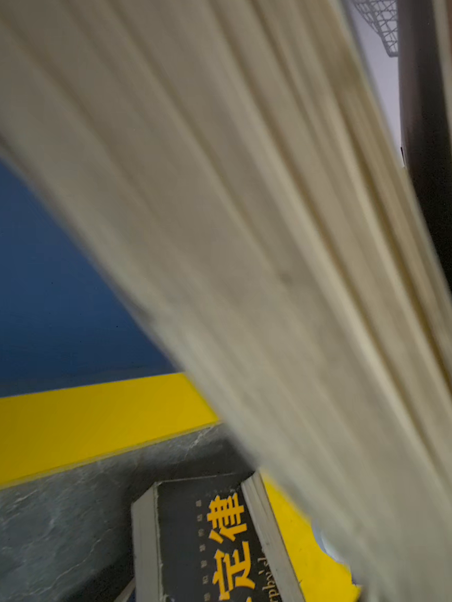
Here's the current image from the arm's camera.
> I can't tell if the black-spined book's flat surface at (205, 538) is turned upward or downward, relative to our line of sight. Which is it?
up
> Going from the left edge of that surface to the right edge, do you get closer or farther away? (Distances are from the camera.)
farther away
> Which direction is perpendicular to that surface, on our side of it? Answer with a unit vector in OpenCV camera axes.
(0.63, -0.52, -0.58)
